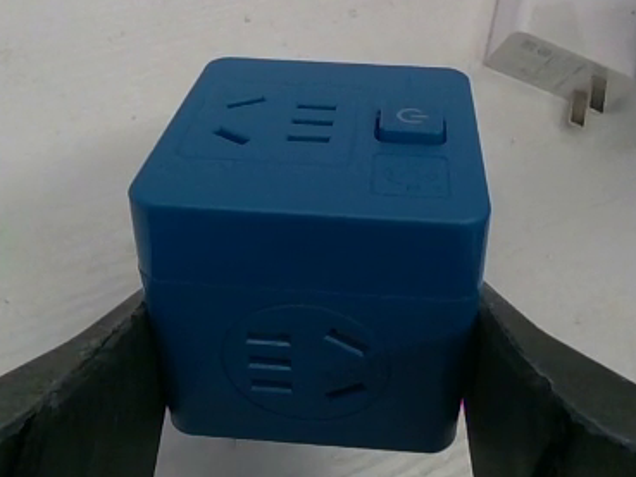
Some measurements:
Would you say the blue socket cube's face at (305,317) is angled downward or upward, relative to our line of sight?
down

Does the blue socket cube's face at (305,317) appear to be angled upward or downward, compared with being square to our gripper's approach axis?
up

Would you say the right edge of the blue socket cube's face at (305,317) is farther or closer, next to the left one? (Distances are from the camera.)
closer

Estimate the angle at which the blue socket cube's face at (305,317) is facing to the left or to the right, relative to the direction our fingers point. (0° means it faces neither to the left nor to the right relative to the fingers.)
left by 5°

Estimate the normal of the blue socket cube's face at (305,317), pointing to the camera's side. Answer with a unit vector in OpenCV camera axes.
[-0.12, 0.57, -0.81]

